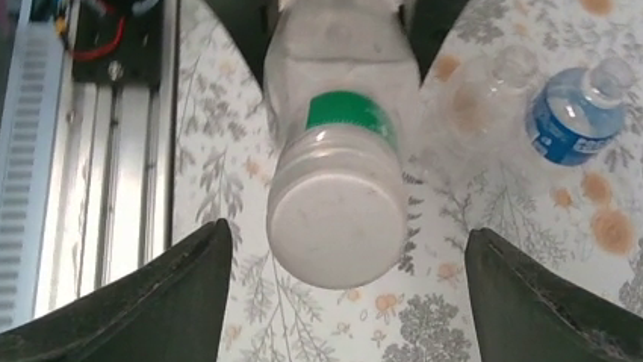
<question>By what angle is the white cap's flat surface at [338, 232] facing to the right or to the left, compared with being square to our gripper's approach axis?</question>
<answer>right by 1 deg</answer>
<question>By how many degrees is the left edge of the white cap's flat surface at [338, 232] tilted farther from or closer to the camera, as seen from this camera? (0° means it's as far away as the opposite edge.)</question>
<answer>farther by 1 deg</answer>
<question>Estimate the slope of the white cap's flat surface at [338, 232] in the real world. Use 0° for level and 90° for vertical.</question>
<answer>49 deg</answer>
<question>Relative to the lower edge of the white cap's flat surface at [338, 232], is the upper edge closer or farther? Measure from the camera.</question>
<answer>closer</answer>
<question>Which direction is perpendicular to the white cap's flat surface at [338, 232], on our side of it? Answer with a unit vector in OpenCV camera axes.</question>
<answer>x=-0.03, y=0.46, z=-0.89</answer>
